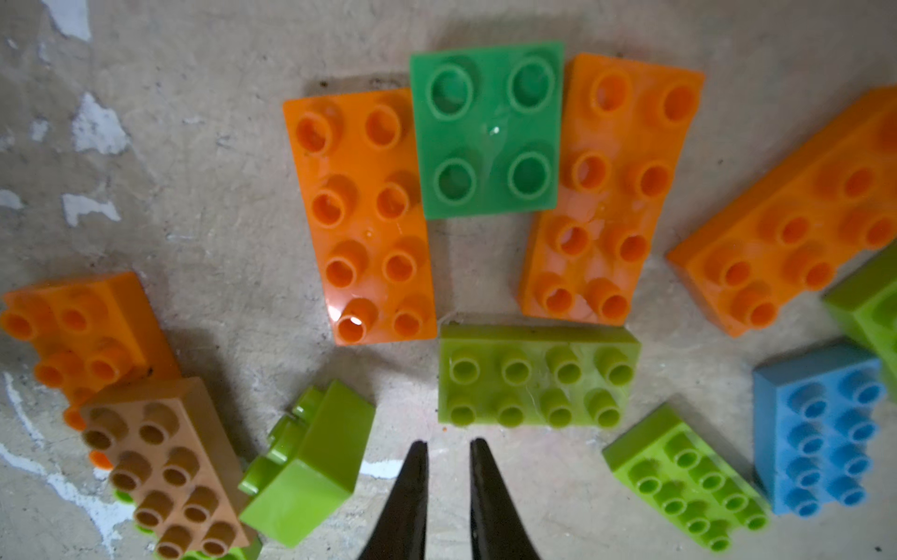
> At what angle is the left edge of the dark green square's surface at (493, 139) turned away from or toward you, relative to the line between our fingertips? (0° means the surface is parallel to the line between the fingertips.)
Away from me by 1°.
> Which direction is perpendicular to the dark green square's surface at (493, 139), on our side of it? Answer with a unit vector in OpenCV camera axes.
(-0.02, 0.36, -0.93)
